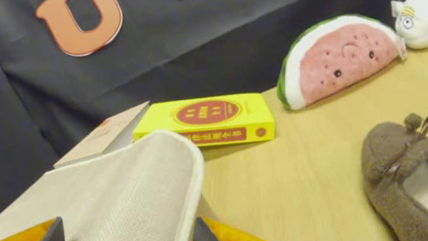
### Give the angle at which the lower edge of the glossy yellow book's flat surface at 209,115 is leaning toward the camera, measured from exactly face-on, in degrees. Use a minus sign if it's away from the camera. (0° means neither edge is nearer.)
63

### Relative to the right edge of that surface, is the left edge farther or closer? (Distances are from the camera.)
farther

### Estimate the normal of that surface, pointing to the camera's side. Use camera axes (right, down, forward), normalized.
(-0.12, -0.88, -0.46)

